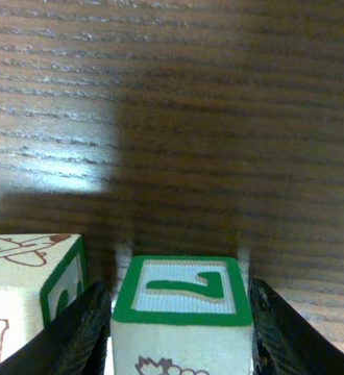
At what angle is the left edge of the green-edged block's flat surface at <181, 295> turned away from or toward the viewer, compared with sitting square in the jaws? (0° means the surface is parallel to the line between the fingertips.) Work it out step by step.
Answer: Normal (right, down, forward): [0.00, -0.95, -0.32]
Line between the fingertips: [1.00, 0.01, -0.01]
Result: 0 degrees
